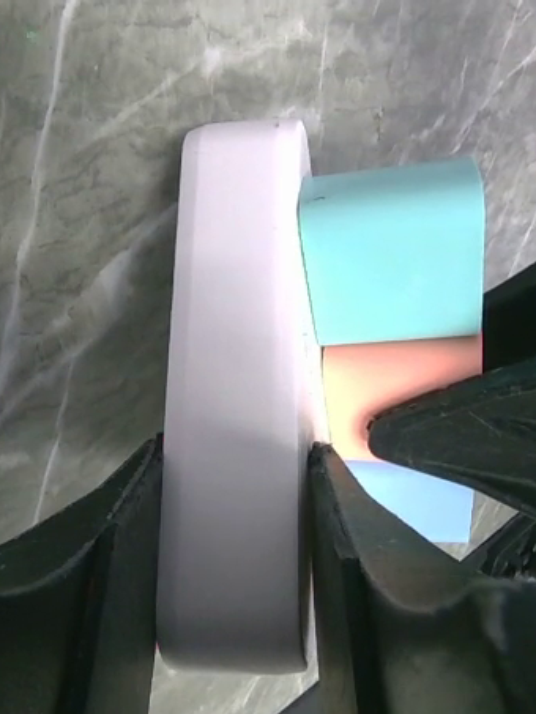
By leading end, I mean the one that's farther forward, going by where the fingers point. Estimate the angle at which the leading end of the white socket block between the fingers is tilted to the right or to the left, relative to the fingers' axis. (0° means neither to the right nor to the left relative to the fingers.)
Left by 1°

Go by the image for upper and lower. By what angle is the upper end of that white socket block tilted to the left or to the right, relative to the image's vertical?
Right by 1°

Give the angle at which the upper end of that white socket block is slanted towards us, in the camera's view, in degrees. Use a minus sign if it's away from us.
-18

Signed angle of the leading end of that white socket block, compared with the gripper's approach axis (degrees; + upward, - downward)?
23

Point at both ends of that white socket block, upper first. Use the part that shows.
<242, 118> and <233, 672>

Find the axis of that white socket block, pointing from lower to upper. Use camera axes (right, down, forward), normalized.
x=0.00, y=-0.95, z=0.32

